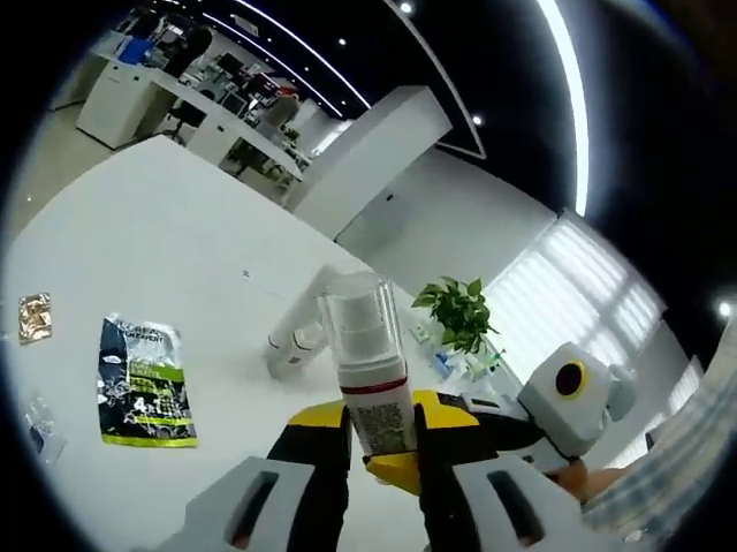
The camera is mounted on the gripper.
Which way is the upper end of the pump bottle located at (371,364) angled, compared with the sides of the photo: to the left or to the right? left
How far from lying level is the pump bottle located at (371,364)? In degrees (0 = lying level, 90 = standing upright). 34 degrees
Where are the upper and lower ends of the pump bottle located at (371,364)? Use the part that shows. (354,271) and (391,455)
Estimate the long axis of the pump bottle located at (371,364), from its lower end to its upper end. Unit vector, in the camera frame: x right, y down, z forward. [-0.17, -0.98, 0.01]
